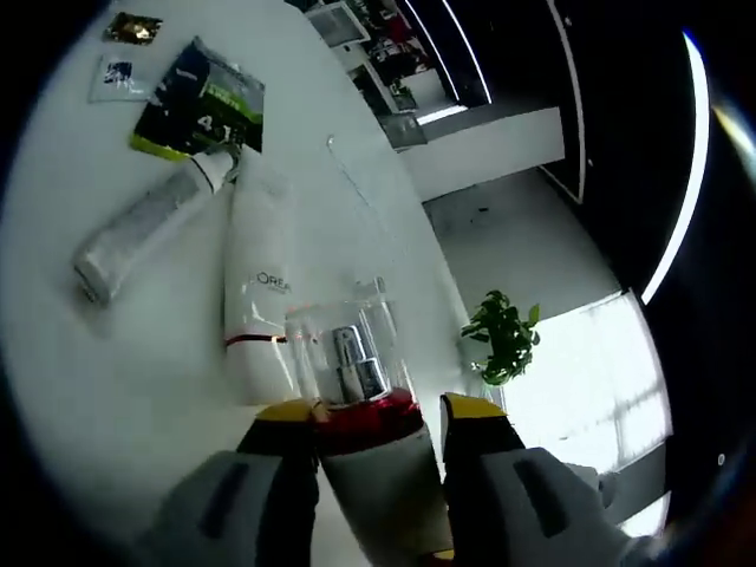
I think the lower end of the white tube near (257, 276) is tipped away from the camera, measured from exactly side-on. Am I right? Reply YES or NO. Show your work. Ends: lower (263, 404); upper (274, 150)
Axis, upper to lower (right, down, forward): [0.21, 0.86, -0.46]
Result: NO
